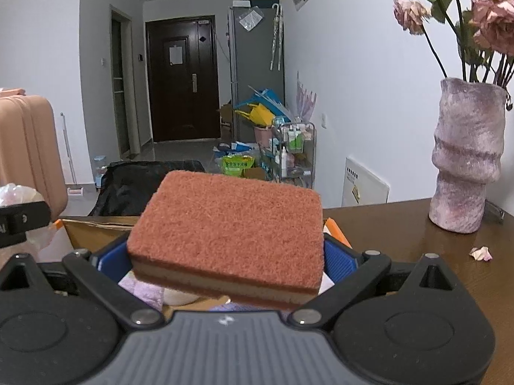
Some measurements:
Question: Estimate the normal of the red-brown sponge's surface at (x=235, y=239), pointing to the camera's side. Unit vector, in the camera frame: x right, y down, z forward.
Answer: [0.12, -0.73, -0.67]

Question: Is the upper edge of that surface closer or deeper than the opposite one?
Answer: deeper

